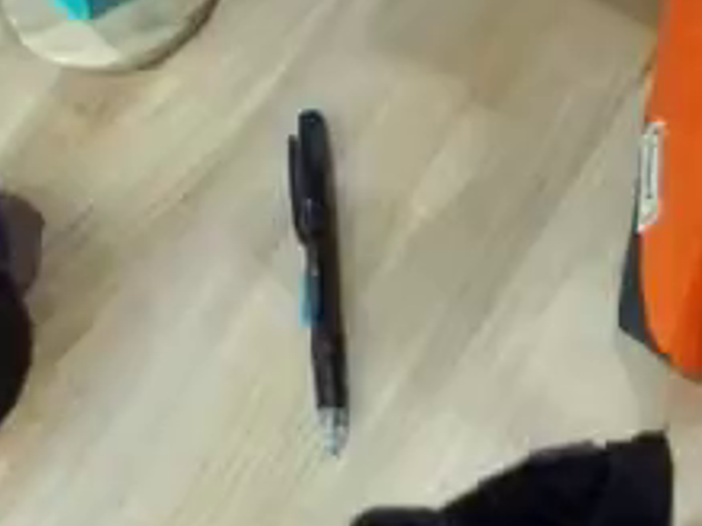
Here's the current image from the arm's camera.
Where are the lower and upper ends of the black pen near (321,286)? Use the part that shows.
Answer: (336,453) and (306,113)
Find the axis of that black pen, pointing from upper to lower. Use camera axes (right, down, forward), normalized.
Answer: (0.08, 0.92, -0.38)
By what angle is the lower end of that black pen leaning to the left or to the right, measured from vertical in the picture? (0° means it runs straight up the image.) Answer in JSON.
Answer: {"direction": "right", "degrees": 5}
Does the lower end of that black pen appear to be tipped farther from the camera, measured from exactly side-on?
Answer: no
